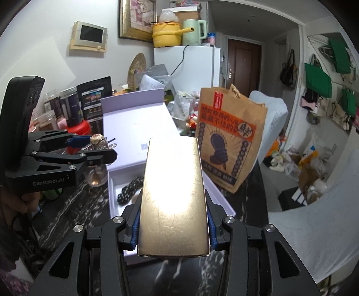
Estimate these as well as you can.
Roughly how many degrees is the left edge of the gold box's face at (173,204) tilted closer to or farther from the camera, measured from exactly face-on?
Farther by 2 degrees.
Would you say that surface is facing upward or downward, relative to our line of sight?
Up.
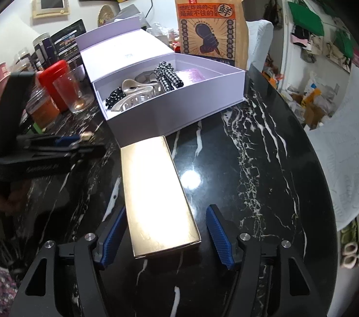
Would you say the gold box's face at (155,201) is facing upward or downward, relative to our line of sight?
Up.
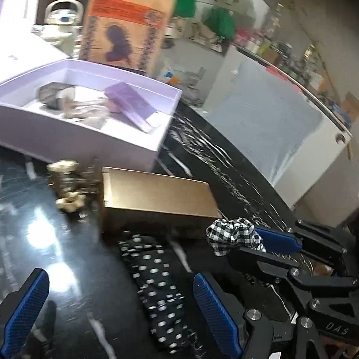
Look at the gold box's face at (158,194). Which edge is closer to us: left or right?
Left.
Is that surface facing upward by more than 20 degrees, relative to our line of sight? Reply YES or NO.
YES
